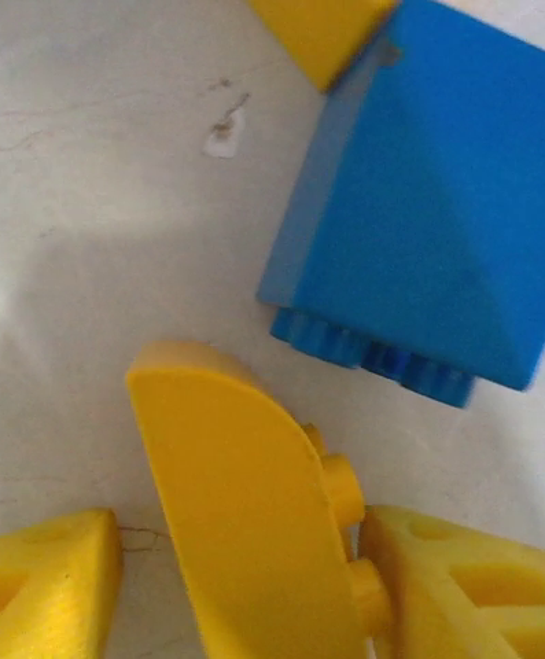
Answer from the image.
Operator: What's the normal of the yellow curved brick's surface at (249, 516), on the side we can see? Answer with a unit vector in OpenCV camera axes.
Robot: [0.03, 0.14, -0.99]
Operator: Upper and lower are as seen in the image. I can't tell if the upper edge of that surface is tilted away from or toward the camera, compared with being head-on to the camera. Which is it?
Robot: toward the camera
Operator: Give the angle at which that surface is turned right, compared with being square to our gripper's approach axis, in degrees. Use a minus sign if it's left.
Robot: -3
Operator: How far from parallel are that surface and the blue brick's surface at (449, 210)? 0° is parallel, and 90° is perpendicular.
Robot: 8 deg
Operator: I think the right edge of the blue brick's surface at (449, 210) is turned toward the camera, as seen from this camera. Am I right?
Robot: no
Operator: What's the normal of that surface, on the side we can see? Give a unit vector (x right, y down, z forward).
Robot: [0.16, 0.07, -0.98]
